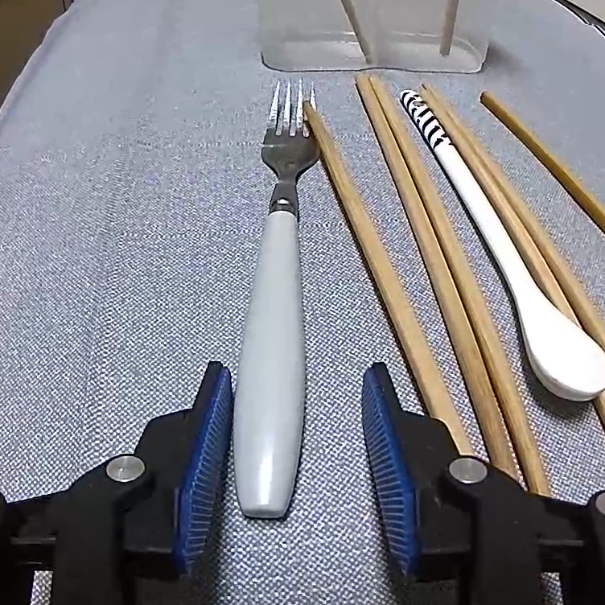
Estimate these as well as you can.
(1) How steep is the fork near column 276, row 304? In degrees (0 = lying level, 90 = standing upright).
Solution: 2°
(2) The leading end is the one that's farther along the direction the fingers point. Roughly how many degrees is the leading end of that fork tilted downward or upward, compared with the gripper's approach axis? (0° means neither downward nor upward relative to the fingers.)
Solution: Upward by 27°
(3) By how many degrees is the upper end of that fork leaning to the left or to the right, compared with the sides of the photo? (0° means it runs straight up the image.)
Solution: To the right by 4°
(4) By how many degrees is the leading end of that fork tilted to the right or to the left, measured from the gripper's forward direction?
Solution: To the right by 2°
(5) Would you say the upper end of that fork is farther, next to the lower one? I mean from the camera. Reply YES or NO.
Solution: YES
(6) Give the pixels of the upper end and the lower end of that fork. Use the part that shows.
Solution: column 292, row 86 and column 264, row 520
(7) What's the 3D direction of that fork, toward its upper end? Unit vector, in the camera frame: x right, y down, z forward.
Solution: [0.01, -0.75, 0.66]
